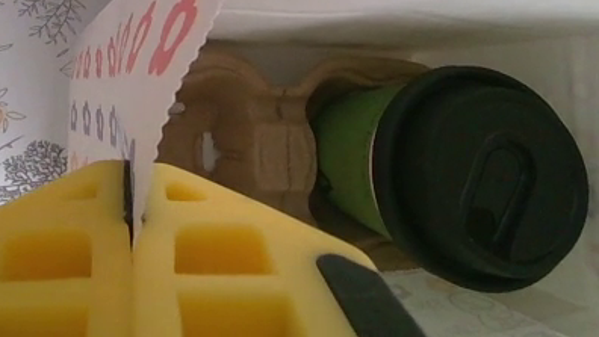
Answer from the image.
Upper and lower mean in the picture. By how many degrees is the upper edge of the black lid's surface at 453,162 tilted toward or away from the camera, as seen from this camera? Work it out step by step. Normal (right, down, forward): (0.23, 0.14, -0.96)
Result: 7 deg toward the camera
